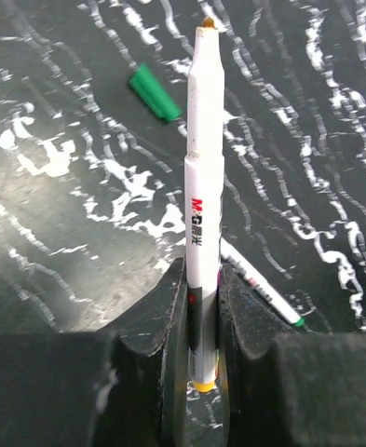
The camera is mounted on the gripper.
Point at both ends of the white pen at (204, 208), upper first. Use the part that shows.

(208, 18) and (200, 391)

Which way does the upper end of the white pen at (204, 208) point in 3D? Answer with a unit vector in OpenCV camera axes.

[-0.01, -0.87, -0.49]

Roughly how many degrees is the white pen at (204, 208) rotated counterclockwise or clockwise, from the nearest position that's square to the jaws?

2° CW

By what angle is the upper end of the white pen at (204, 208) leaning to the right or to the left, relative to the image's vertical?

1° right

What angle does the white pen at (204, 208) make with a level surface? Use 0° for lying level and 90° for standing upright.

31°

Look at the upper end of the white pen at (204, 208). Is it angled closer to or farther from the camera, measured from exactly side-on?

closer

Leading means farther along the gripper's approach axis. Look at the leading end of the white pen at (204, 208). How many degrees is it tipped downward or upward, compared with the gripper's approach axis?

70° up

